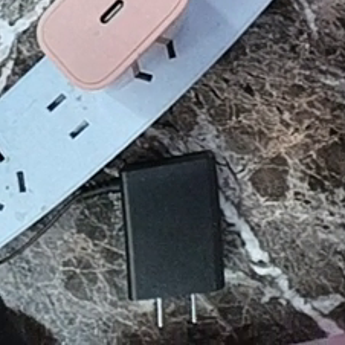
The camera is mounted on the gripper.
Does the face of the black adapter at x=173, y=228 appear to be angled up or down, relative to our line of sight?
down
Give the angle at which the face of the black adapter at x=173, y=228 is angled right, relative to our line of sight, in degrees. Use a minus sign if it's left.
1
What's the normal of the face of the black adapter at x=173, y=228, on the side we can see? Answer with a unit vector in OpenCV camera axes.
x=0.02, y=0.17, z=-0.99
